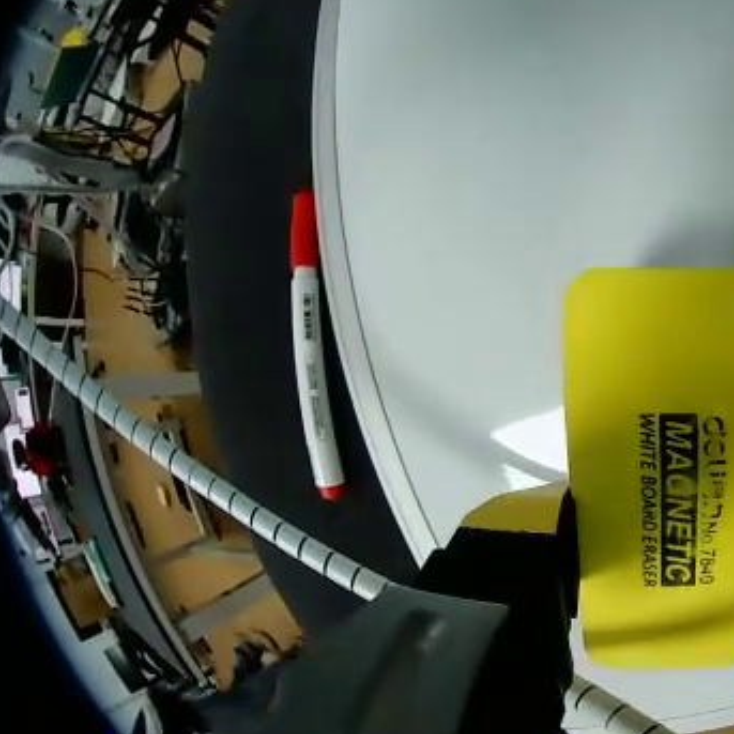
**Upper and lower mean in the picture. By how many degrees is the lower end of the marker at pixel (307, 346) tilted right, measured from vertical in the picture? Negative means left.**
5

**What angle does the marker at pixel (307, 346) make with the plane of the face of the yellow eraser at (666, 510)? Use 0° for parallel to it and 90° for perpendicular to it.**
2°

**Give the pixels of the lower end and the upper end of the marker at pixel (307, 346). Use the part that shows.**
(333, 499) and (309, 191)

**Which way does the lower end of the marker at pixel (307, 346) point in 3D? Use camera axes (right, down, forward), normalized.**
x=0.09, y=1.00, z=0.02

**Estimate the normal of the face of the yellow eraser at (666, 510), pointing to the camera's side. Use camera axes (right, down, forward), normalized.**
x=-0.58, y=0.11, z=-0.80

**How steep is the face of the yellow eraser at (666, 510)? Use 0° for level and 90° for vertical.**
5°

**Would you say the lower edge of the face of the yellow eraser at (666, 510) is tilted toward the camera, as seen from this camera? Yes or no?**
No

